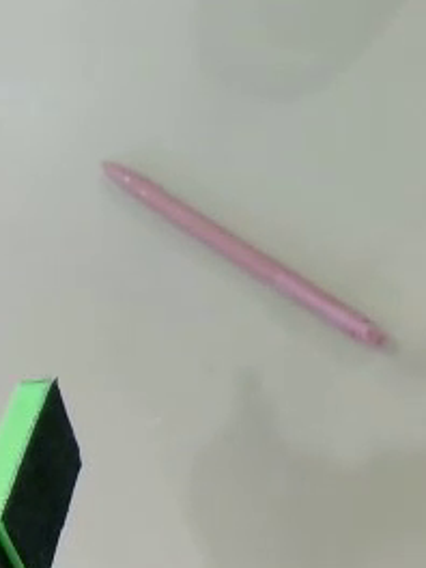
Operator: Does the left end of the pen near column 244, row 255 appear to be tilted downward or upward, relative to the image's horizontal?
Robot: up
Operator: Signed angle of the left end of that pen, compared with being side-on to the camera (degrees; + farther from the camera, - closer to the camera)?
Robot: 23
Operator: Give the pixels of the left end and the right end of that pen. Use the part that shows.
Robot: column 103, row 165 and column 386, row 342
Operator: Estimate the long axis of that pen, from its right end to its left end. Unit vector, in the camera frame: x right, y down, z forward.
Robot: x=-0.77, y=-0.51, z=0.38
